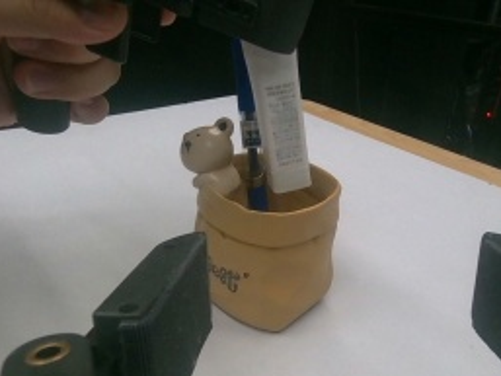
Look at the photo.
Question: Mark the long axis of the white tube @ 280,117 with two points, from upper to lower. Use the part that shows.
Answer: 268,36 and 291,191

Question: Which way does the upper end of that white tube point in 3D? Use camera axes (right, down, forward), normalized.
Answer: [-0.18, -0.90, -0.39]

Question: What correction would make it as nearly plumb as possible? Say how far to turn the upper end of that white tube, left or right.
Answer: turn it right by 11 degrees

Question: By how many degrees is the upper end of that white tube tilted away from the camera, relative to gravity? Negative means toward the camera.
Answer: 3

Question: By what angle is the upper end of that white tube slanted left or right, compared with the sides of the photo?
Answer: left by 9 degrees

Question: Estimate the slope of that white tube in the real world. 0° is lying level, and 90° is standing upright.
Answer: 79 degrees

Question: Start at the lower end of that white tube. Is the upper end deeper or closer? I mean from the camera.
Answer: closer

